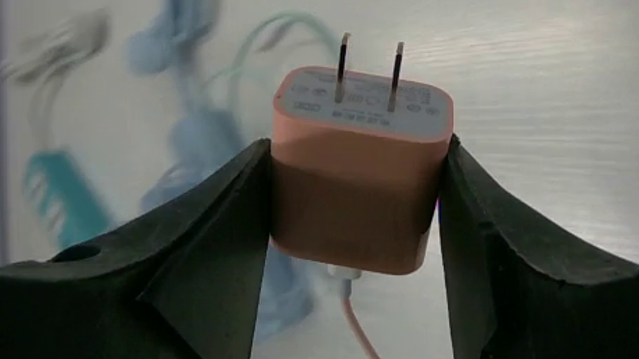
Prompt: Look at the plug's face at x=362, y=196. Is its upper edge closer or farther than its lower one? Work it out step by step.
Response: Normal (right, down, forward): [-0.18, 0.53, -0.83]
Result: Closer

